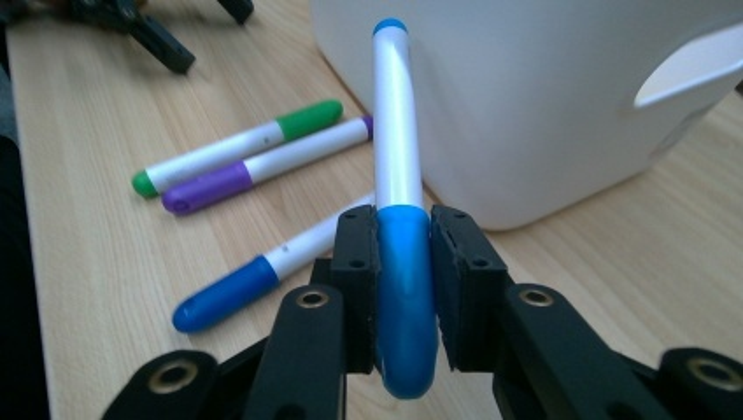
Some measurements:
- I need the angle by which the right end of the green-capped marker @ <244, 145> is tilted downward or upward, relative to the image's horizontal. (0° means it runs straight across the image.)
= up by 20 degrees
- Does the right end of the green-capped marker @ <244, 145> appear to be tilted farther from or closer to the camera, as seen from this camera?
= farther
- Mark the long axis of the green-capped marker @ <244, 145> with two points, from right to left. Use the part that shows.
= <343, 109> and <132, 185>
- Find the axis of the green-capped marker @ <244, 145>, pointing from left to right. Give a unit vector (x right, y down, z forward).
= (0.84, -0.41, 0.37)
